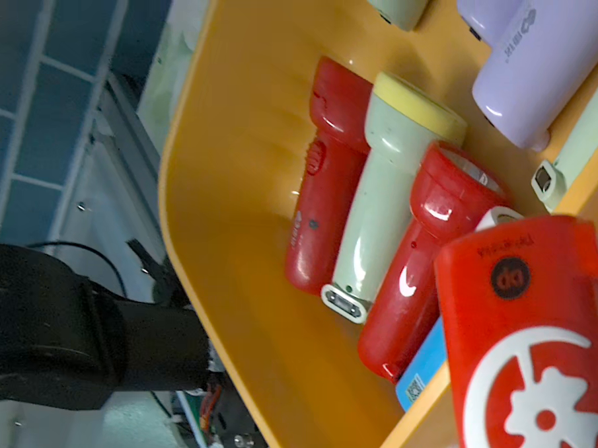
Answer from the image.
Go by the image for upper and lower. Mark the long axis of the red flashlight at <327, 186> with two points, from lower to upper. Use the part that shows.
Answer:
<304, 291> and <351, 70>
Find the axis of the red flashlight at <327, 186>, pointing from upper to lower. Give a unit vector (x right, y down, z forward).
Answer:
(-0.25, 0.91, 0.33)
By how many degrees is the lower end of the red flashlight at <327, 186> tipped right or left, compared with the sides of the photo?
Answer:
left by 12°
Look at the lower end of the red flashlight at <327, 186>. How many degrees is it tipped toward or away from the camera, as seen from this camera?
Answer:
away from the camera by 15°
